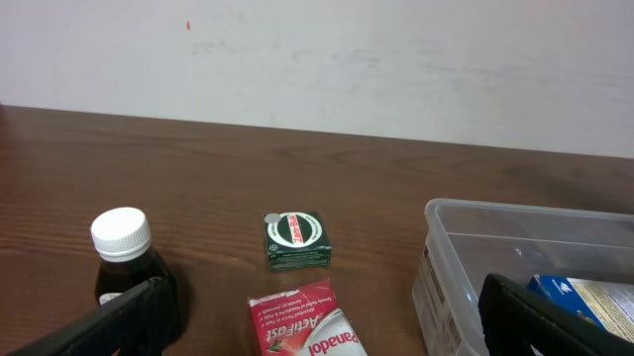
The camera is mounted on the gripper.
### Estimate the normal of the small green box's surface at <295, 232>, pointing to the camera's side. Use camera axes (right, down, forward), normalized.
x=0.16, y=-0.78, z=-0.61

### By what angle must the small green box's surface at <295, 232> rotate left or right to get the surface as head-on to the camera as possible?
Turn it left by 9 deg.

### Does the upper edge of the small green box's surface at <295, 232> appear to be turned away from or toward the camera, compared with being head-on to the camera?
Away.

